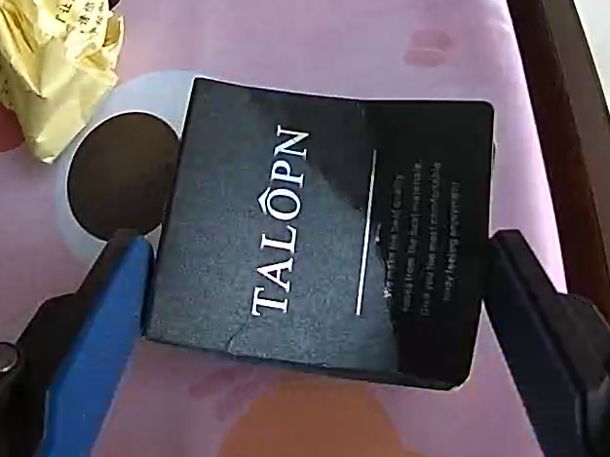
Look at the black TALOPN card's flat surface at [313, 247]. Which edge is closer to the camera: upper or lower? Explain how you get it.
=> Normal (right, down, forward): [-0.06, -0.26, -0.96]
Result: The lower edge
